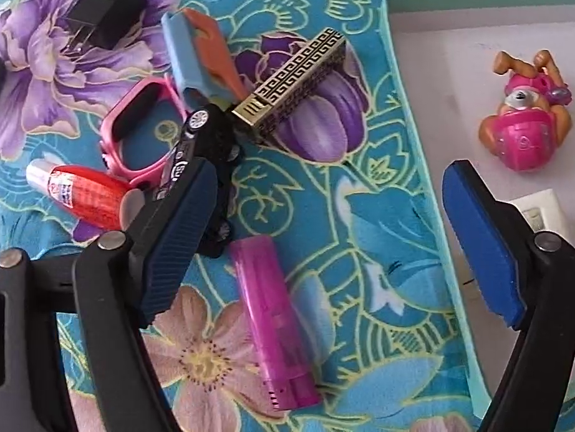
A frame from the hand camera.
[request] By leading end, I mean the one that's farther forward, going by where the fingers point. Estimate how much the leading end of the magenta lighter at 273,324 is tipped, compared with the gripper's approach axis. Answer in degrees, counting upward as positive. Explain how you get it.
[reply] Ends: upper 249,236; lower 301,408
Axis, lower to upper (right, down, forward): (-0.25, -0.90, 0.35)
Fingers: (0.08, -0.62, 0.78)
Result: 31
